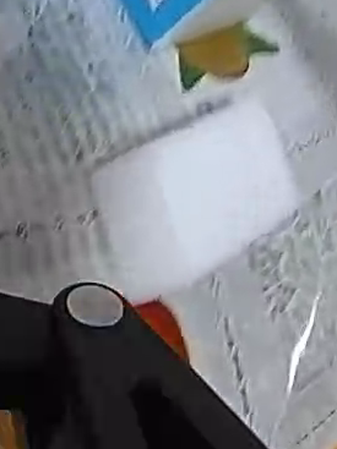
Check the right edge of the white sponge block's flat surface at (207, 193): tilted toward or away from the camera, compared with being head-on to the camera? Away.
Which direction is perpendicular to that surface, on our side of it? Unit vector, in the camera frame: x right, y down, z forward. x=0.70, y=-0.23, z=-0.68
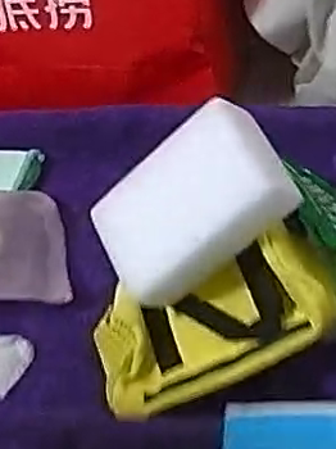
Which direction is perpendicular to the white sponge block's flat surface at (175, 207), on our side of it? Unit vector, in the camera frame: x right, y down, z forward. x=-0.55, y=-0.06, z=-0.83
